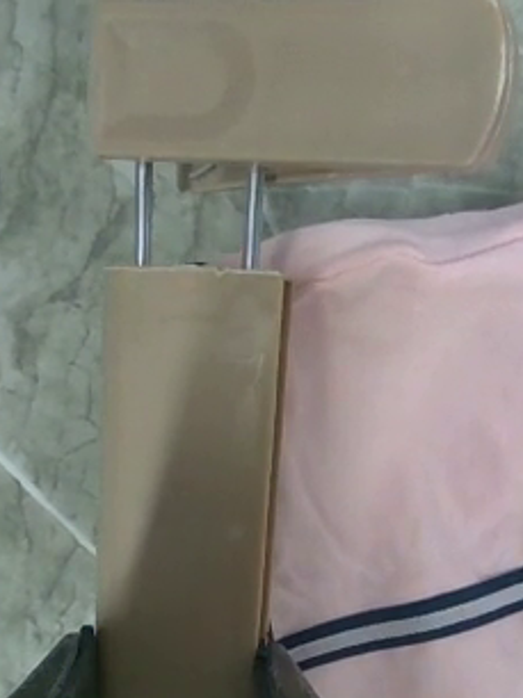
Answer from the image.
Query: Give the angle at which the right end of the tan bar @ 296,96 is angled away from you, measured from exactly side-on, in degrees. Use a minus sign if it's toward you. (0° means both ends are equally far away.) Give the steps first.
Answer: Ends: right 507,104; left 89,90
Axis, left to right (right, down, forward): [0.99, 0.08, -0.12]
Result: -6
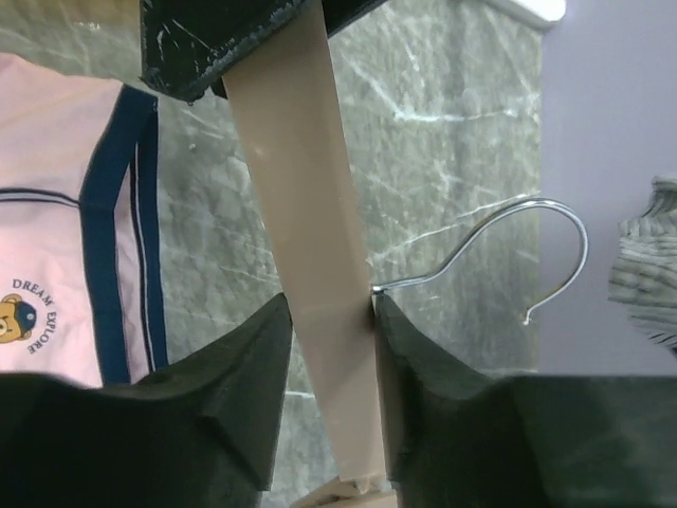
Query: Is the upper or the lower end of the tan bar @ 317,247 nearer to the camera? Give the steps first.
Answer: Ends: upper 268,9; lower 366,479
Axis, lower to upper (right, down, forward): [-0.17, -0.89, -0.42]
Result: Upper
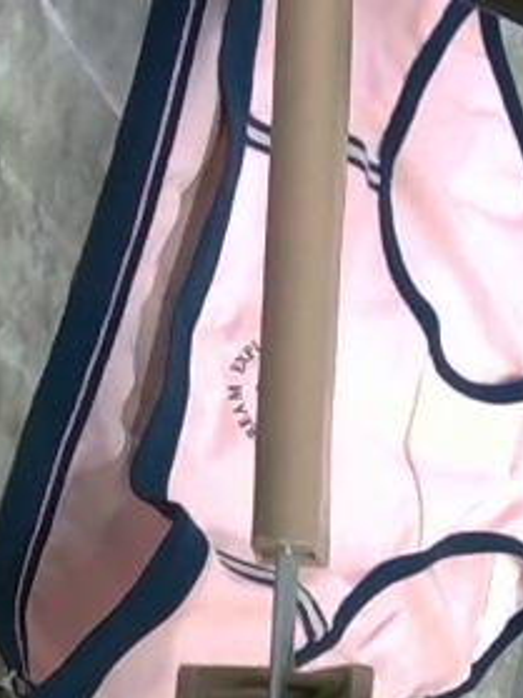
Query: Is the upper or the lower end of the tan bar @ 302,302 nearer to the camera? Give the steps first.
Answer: Ends: upper 318,0; lower 288,562
Axis, lower to upper (right, down, forward): [0.05, -0.96, 0.28]
Result: Lower
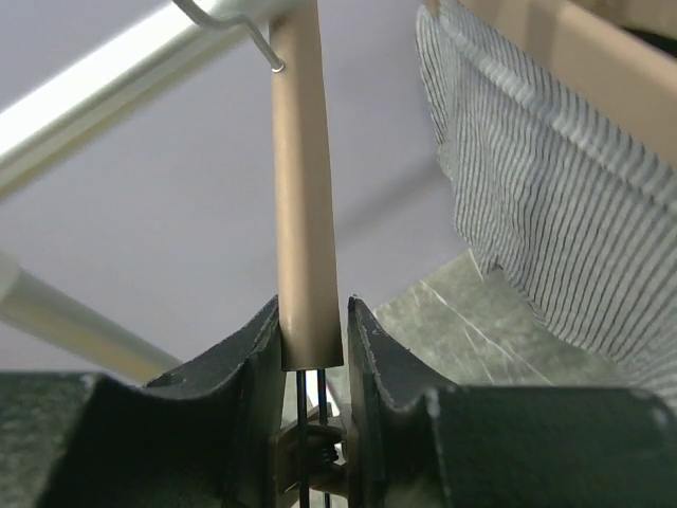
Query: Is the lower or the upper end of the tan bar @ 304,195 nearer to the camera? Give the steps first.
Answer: Ends: upper 295,0; lower 312,369
Axis, lower to upper (right, down, forward): [-0.06, -0.97, 0.21]
Result: Lower
